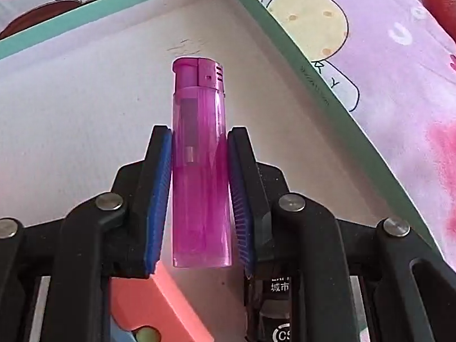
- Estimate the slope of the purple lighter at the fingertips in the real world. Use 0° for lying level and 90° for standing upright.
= 8 deg
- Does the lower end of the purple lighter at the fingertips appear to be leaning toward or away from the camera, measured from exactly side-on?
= Toward the camera
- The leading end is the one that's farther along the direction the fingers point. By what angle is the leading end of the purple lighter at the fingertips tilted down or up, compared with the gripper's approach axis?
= Up by 40 deg
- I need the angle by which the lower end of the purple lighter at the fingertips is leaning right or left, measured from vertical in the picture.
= Right by 2 deg
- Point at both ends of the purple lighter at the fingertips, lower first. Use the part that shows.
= (205, 268) and (196, 56)
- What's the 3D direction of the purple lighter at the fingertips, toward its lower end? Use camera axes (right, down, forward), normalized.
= [0.07, 0.97, -0.24]
